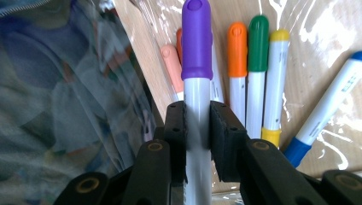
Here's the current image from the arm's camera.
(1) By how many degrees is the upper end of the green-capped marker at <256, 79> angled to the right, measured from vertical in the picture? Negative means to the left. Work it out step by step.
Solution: Ends: upper <259, 15>; lower <252, 138>
Result: 3
